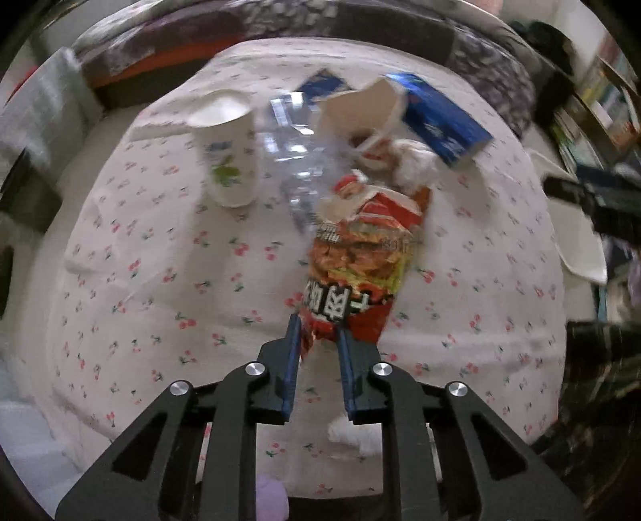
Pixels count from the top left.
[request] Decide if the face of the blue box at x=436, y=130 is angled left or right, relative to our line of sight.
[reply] Left
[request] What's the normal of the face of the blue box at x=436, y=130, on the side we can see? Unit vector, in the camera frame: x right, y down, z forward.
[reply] [-0.77, 0.38, -0.52]
